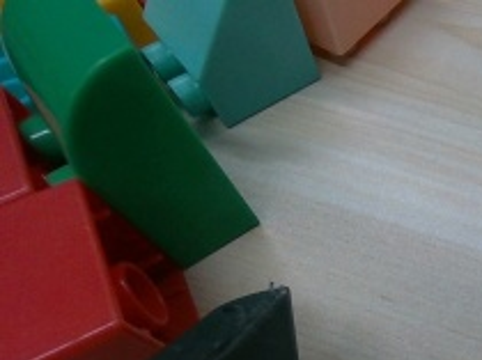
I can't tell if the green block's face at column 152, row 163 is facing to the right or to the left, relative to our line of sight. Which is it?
Right
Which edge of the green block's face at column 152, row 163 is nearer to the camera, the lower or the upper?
Upper
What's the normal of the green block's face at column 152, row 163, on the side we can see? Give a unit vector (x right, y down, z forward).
x=0.41, y=0.58, z=-0.71
